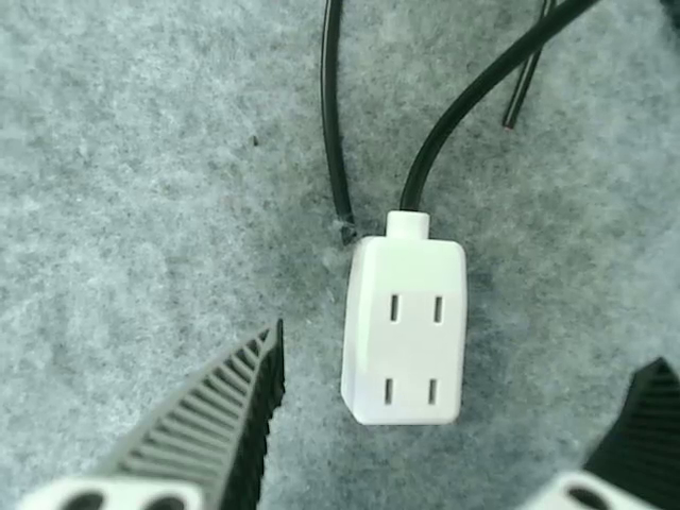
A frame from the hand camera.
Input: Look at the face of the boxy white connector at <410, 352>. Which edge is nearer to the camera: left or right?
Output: The left edge.
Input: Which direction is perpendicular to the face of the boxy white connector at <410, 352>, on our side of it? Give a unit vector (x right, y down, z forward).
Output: (0.09, 0.06, -0.99)
